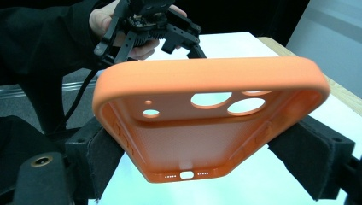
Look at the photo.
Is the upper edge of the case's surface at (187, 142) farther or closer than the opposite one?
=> Closer
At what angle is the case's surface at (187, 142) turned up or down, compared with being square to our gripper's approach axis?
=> 39° down
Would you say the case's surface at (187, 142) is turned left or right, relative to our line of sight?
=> Right
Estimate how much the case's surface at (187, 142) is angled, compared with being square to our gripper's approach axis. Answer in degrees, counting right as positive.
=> 6
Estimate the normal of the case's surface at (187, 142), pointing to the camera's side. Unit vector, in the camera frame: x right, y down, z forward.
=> x=0.08, y=0.83, z=-0.55
